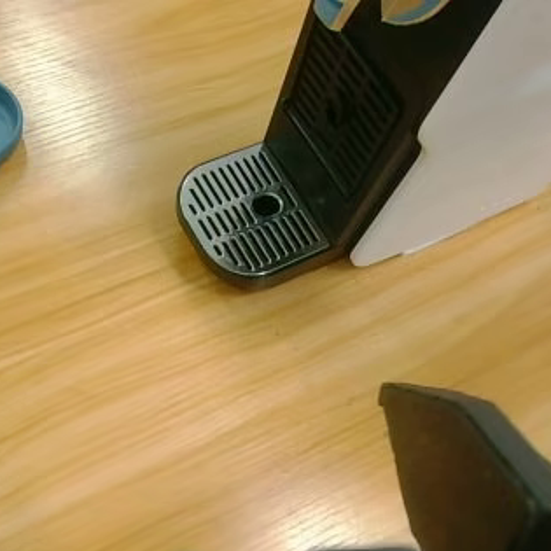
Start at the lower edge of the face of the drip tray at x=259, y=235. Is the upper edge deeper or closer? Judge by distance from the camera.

Deeper

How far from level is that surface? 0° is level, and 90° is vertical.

1 degree

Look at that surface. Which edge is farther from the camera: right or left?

Right

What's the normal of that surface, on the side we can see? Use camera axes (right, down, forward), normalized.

[0.30, -0.52, -0.80]

